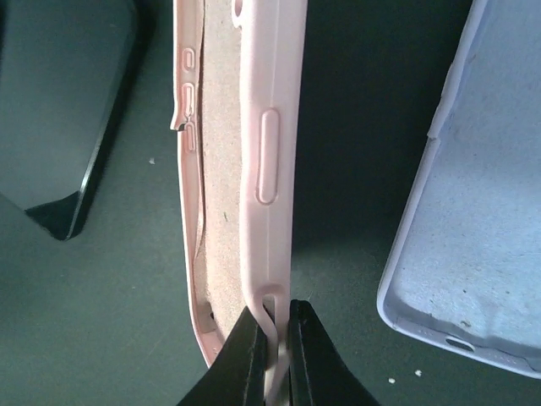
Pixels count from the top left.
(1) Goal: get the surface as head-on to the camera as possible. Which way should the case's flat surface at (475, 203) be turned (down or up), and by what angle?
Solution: turn it 18 degrees up
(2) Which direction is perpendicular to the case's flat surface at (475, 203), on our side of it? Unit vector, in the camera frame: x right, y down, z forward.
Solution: (-0.32, 0.30, -0.90)
